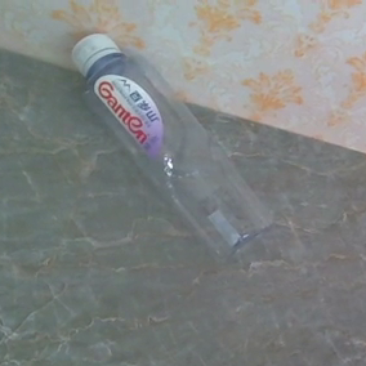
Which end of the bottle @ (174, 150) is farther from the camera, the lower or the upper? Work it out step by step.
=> Ends: lower (247, 243); upper (85, 36)
Axis, upper to lower (right, down, forward): [0.58, 0.78, -0.23]
Result: Upper
